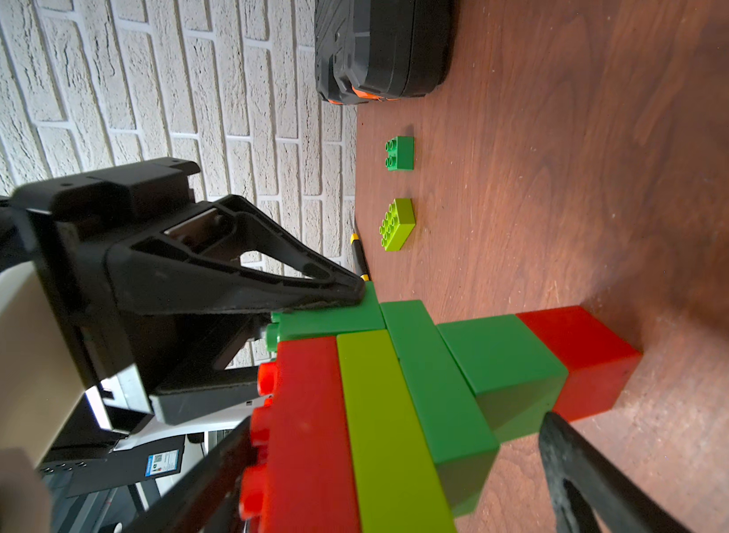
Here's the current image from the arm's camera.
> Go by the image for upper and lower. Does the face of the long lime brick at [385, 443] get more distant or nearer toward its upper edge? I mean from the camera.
more distant
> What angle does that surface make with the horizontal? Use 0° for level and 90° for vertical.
89°
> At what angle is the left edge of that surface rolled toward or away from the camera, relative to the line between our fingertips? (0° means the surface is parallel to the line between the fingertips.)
toward by 5°
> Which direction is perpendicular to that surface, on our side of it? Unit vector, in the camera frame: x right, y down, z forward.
[0.03, -0.88, -0.47]
